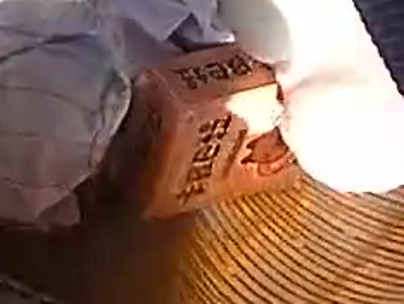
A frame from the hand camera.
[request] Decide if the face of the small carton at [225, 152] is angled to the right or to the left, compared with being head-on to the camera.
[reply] To the right
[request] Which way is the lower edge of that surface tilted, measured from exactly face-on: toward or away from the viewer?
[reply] Away from the viewer
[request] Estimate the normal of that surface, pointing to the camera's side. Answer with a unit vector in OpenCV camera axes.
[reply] [0.51, 0.62, -0.59]
